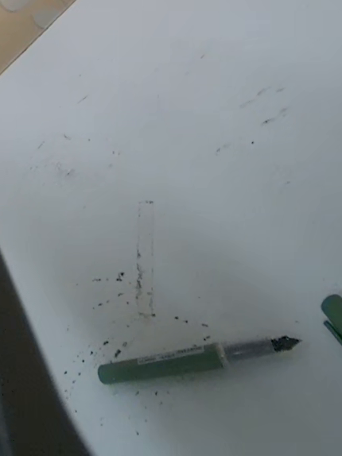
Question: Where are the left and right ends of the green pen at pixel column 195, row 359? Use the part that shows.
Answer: column 98, row 376 and column 299, row 341

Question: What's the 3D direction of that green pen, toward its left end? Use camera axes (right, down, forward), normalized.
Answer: [-0.92, 0.31, 0.23]

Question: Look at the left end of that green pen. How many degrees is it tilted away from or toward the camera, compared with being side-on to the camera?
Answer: 15° away.

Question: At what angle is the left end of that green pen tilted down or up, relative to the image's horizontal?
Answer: 10° down.

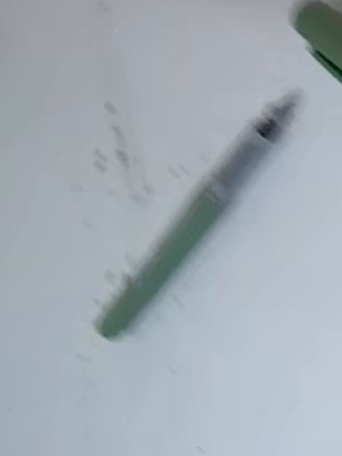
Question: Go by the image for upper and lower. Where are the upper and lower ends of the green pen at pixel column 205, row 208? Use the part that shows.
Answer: column 297, row 91 and column 104, row 337

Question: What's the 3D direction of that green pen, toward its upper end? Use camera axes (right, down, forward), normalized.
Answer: [0.46, -0.63, -0.62]

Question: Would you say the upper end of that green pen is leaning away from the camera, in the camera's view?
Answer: No.

